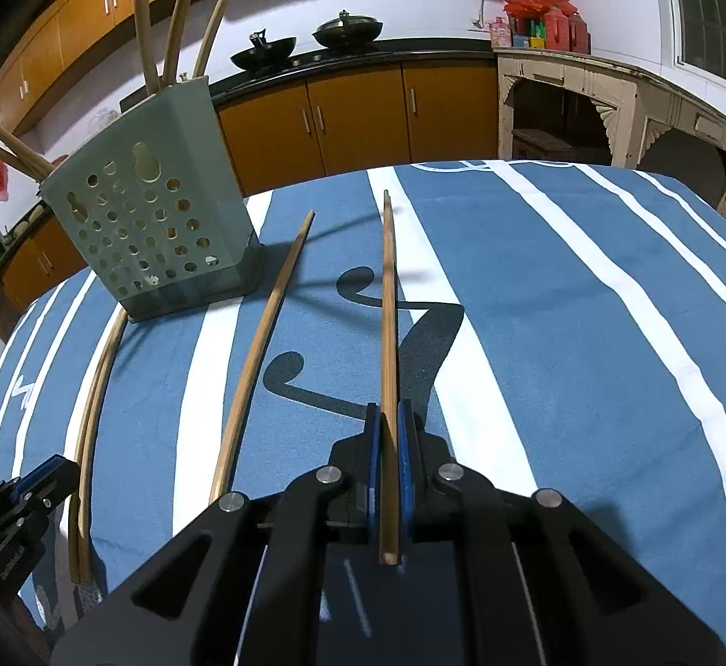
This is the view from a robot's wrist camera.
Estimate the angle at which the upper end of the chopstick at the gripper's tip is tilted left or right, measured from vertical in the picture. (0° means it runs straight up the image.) 0°
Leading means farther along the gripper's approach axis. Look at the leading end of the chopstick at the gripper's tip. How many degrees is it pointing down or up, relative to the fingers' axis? 33° up
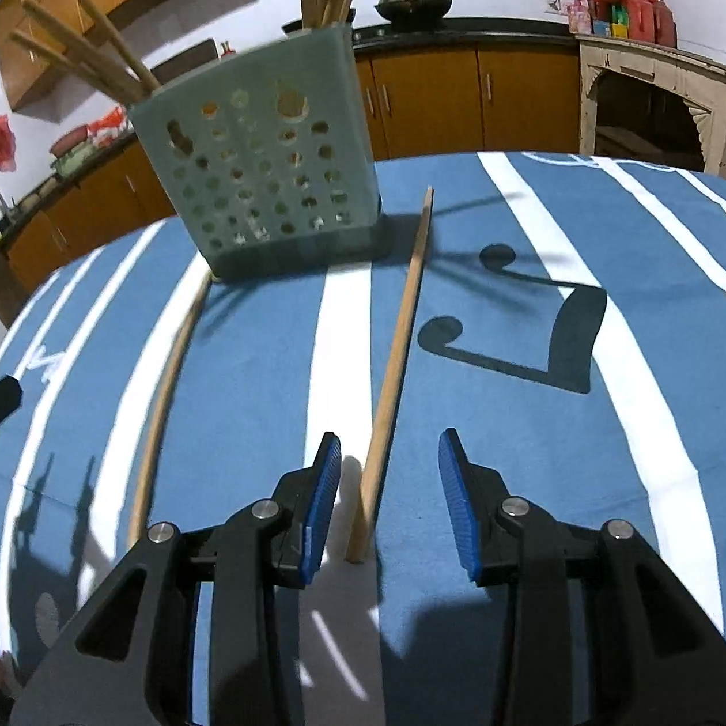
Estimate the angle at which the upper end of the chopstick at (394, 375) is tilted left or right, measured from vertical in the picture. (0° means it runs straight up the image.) 12° right
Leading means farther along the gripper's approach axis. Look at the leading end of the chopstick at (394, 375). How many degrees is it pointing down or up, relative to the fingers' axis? 37° up
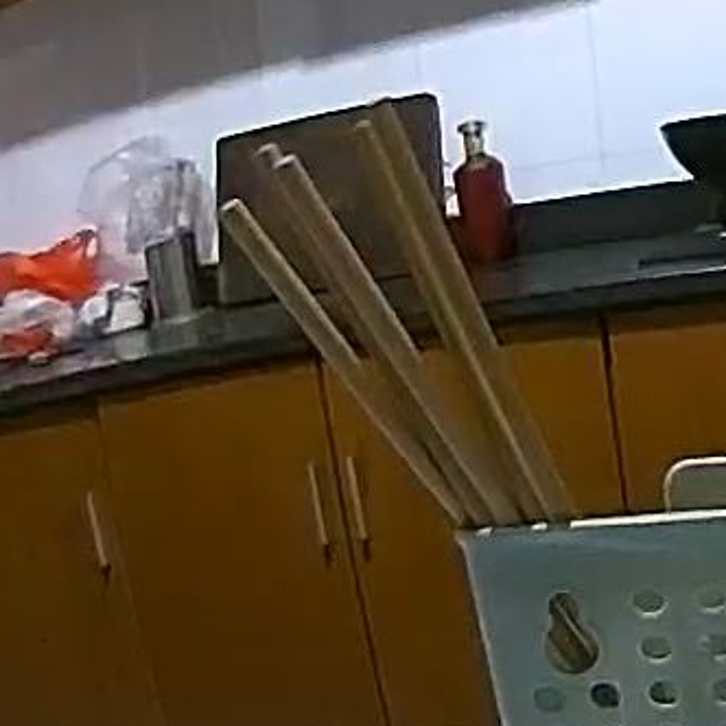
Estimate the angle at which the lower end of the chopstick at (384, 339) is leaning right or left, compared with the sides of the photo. 31° right
